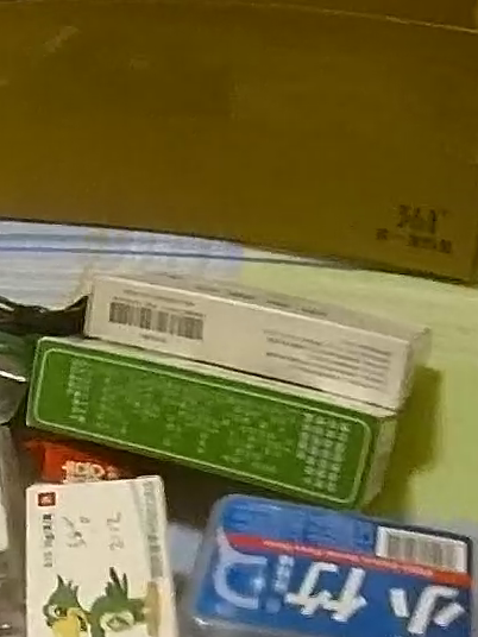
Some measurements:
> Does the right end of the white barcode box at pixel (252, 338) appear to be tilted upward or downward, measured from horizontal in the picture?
Down
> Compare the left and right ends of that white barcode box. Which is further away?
Left
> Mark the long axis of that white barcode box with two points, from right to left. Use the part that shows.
(416, 379) and (87, 303)
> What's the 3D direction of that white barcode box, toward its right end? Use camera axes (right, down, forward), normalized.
(0.94, 0.20, -0.28)
